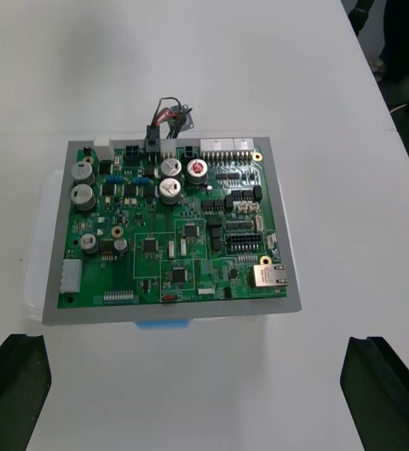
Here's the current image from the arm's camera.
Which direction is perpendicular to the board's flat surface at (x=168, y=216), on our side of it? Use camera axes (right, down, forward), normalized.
[0.04, -0.34, -0.94]
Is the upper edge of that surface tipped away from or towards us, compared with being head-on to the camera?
away from us
